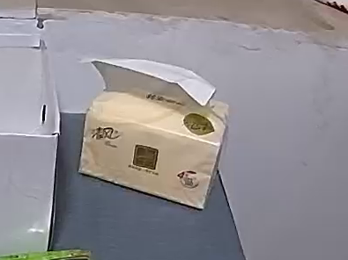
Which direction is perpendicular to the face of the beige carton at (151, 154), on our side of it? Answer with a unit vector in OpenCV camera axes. [-0.19, 0.42, -0.89]
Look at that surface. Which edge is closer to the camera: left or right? the right edge
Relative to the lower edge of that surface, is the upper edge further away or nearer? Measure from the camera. nearer
